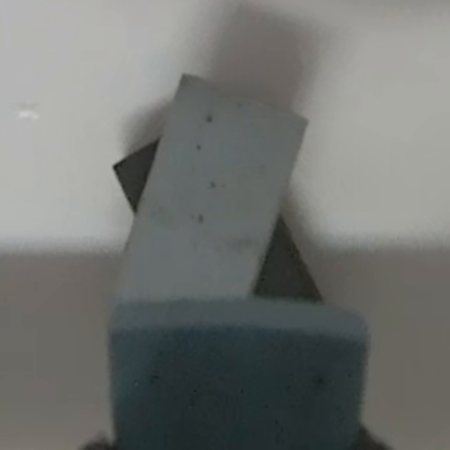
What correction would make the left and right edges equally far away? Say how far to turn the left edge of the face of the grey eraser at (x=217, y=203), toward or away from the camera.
Turn it toward the camera by 8 degrees

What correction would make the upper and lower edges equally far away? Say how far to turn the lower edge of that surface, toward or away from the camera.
Turn it toward the camera by 5 degrees

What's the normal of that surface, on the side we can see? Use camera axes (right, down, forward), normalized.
(-0.14, 0.11, -0.98)

